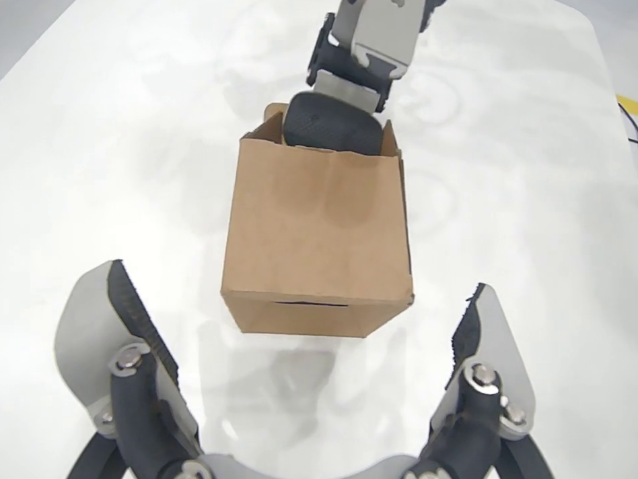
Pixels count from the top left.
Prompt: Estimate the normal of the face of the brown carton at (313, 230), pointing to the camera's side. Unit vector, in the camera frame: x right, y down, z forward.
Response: x=0.14, y=-0.45, z=-0.88

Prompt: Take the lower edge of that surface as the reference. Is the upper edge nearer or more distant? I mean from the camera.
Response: more distant

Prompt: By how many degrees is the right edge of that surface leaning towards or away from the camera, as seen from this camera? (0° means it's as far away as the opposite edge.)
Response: 8° away

